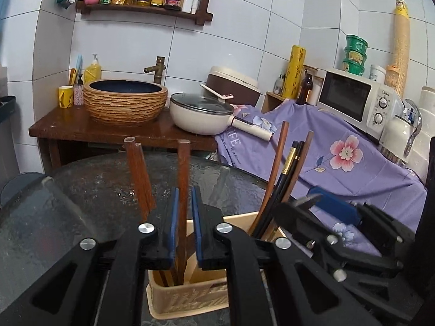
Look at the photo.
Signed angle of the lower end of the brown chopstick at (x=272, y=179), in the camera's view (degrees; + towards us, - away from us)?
-2

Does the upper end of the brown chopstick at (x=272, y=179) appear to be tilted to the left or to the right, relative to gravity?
Left.

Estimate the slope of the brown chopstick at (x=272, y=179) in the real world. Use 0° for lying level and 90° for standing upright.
63°.

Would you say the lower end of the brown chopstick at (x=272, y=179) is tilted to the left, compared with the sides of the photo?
Yes.

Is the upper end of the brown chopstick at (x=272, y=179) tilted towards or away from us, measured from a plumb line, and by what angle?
Away by 26°.

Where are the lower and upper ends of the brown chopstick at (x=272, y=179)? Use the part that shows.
(x=251, y=235) and (x=286, y=121)

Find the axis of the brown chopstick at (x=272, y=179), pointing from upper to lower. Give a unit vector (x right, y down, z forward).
[-0.29, 0.96, 0.03]

